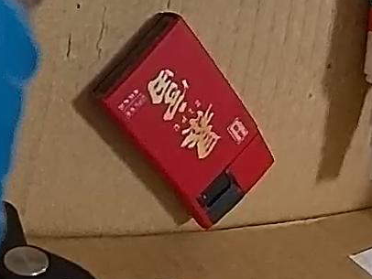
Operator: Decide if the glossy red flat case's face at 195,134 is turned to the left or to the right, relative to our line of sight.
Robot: To the right.
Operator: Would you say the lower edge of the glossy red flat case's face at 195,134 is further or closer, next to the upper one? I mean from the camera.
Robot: Further.
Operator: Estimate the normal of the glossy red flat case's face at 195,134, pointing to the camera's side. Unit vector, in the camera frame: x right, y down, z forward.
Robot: x=0.54, y=0.34, z=-0.77
